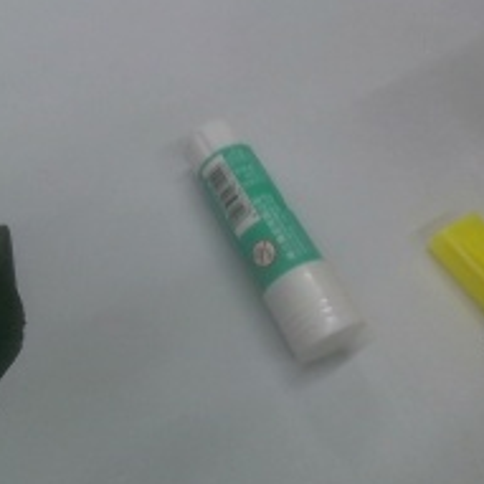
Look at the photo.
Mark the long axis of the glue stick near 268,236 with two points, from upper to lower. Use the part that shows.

203,125 and 336,352

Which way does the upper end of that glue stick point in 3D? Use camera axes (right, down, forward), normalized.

[-0.45, -0.80, 0.39]

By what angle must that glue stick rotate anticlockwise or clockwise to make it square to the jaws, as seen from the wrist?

Turn it 34° clockwise

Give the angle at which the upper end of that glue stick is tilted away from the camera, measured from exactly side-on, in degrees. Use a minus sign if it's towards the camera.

23

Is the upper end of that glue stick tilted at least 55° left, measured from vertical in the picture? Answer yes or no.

No

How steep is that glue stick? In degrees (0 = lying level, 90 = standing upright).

1°

